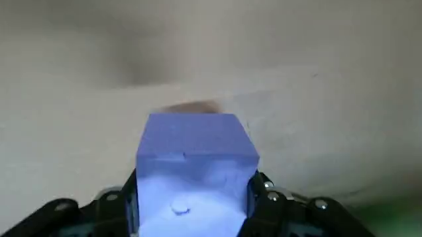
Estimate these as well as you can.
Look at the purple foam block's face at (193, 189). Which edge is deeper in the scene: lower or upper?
lower
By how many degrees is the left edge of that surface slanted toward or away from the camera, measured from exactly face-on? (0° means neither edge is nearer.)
3 degrees toward
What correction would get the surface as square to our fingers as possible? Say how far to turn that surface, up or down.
turn it 4 degrees up
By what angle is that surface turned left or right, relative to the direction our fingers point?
7 degrees right
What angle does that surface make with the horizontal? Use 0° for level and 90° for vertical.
5 degrees
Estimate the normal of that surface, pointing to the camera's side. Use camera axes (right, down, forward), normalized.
x=0.10, y=0.33, z=-0.94
